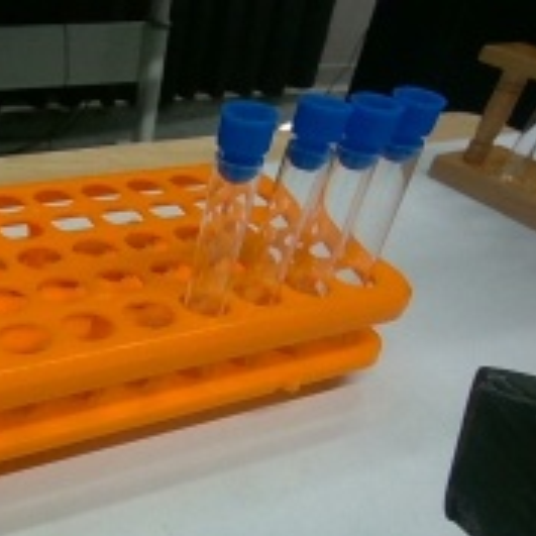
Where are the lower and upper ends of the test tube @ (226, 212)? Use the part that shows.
(201, 313) and (253, 102)
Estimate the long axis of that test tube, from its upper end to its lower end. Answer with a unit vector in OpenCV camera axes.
(-0.24, 0.82, 0.51)
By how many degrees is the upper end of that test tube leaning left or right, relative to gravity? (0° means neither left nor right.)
0°
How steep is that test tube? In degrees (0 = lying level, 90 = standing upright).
88°
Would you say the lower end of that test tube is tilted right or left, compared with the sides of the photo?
left
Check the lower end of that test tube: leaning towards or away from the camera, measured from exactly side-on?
away
